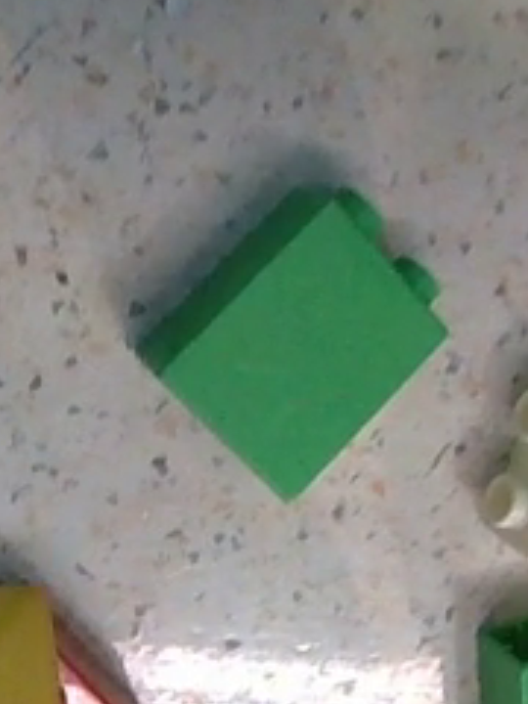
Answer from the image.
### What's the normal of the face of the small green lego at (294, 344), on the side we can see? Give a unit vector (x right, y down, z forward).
(0.28, 0.23, -0.93)

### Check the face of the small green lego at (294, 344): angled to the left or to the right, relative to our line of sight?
Right

